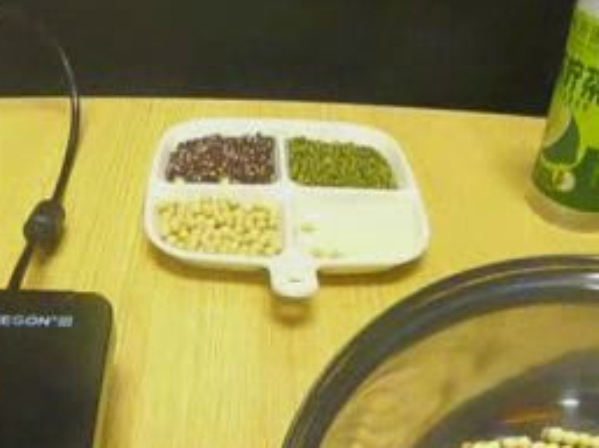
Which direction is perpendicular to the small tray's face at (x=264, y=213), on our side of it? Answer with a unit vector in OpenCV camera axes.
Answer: x=0.08, y=-0.79, z=-0.61
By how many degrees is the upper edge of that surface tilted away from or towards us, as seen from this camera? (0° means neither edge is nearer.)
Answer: 53° away from us
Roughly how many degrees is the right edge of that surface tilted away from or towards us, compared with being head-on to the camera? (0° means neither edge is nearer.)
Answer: 5° away from us
